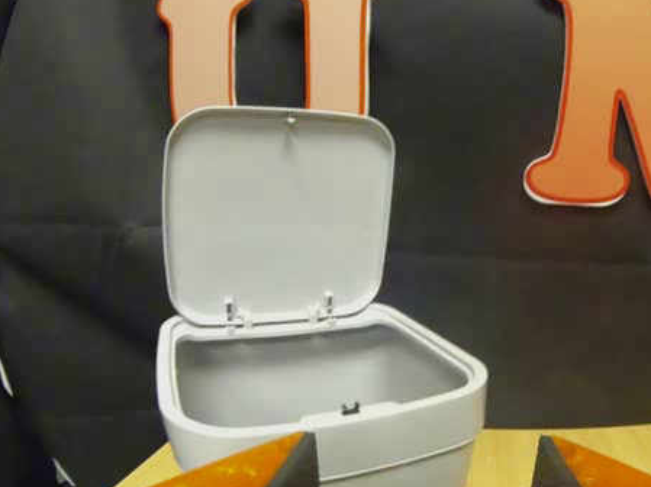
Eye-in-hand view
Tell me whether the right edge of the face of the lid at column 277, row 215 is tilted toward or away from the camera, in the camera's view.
Away from the camera.
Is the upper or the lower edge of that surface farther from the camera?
The lower edge.
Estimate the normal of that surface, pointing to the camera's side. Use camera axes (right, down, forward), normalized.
(0.34, 0.28, -0.90)
